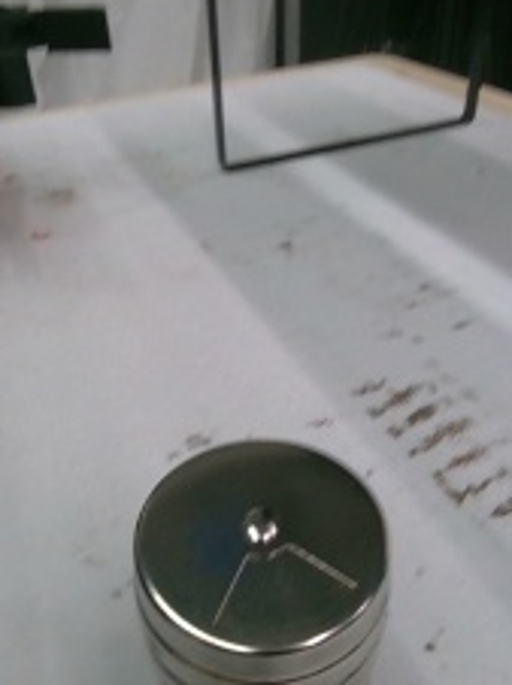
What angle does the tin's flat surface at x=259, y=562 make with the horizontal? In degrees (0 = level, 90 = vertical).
1 degree.
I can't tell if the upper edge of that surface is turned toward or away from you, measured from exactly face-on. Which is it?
Away.
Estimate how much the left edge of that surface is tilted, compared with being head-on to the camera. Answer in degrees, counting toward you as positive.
-2
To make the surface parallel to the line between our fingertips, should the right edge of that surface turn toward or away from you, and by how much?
Turn it 4 degrees away from me.
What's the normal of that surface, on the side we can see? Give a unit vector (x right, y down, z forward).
x=-0.04, y=-0.80, z=-0.60
